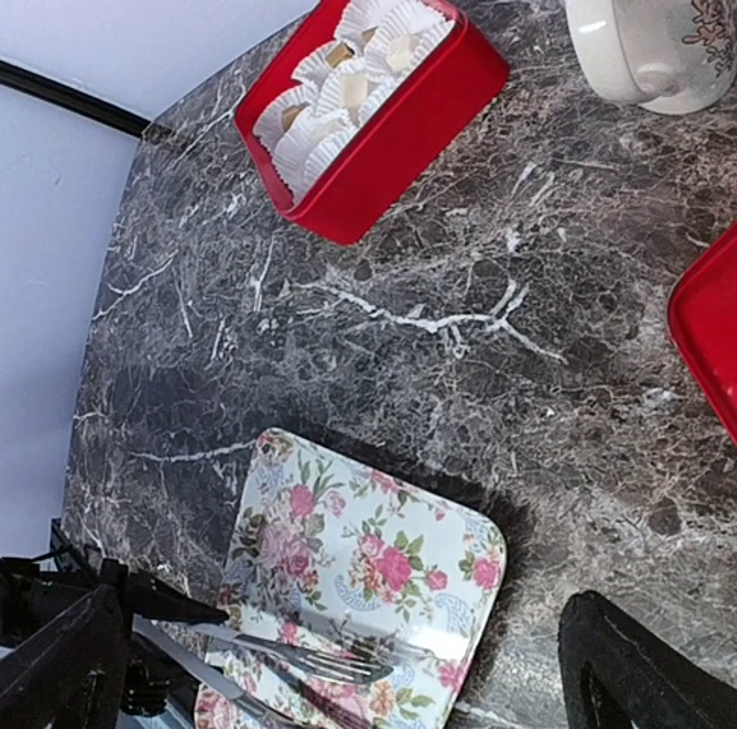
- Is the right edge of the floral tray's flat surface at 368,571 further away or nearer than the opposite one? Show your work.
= Normal (right, down, forward): x=-0.65, y=-0.20, z=-0.73
Result: Nearer
